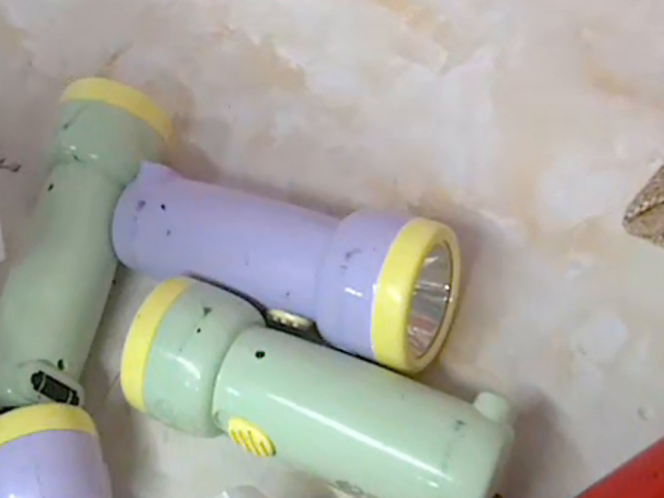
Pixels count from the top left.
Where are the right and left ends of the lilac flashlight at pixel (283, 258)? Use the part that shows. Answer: (454, 314) and (116, 204)
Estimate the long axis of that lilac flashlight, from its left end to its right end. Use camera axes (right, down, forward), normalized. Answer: [0.84, 0.25, -0.48]
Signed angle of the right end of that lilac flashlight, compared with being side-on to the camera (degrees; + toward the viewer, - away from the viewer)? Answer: 32
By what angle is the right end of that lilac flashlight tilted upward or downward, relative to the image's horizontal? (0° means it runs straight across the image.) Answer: 18 degrees downward
